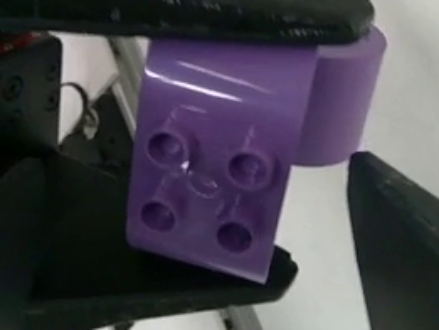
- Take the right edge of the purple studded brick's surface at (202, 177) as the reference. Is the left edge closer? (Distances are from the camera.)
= no
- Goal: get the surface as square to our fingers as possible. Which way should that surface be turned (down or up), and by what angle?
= turn it down by 26°
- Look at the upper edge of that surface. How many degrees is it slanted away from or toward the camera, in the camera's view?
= toward by 33°
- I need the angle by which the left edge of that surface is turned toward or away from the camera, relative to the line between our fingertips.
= away by 11°
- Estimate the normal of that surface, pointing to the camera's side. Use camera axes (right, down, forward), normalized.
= (-0.20, 0.51, -0.84)
